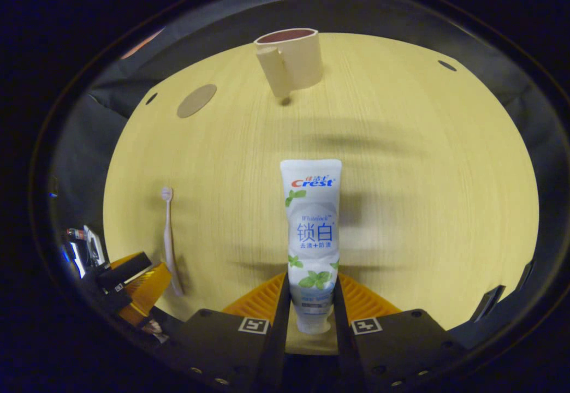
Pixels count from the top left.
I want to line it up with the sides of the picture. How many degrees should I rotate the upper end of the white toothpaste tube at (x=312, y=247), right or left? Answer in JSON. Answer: {"turn": "left", "degrees": 1}
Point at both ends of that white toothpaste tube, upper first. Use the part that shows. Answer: (x=313, y=159) and (x=311, y=334)
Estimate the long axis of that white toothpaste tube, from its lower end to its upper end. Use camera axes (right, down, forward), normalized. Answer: (0.03, -0.99, 0.14)
